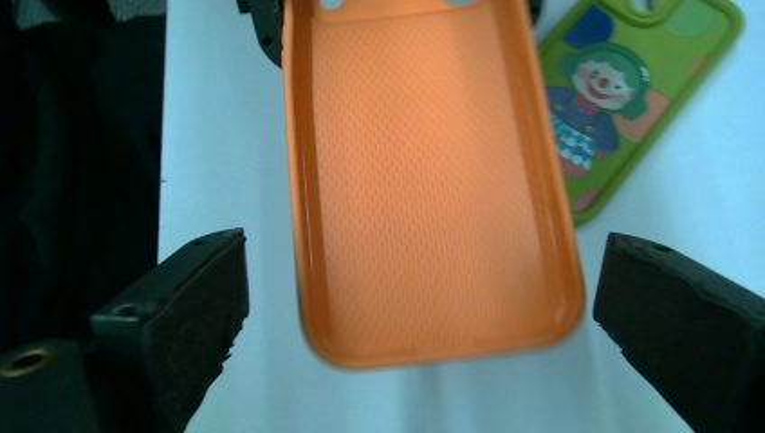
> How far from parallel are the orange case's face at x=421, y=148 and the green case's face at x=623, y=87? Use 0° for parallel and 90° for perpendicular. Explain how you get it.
Normal (right, down, forward): (-0.02, -0.18, -0.98)
Other normal: (-0.03, -0.23, -0.97)
Result: 3 deg
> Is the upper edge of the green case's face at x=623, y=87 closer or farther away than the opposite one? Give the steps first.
Normal (right, down, forward): (-0.03, -0.23, -0.97)
Result: Farther away
